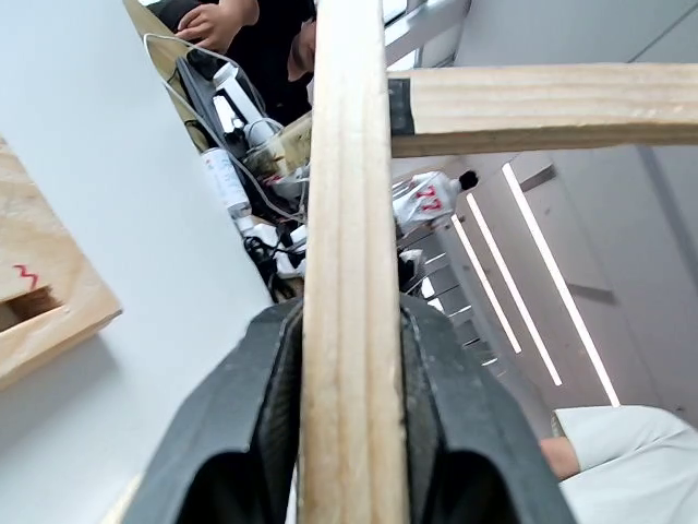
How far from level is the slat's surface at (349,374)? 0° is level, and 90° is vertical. 74 degrees
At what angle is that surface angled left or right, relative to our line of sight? 1 degree left
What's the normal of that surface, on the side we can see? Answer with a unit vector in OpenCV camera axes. [-0.02, -0.36, -0.93]
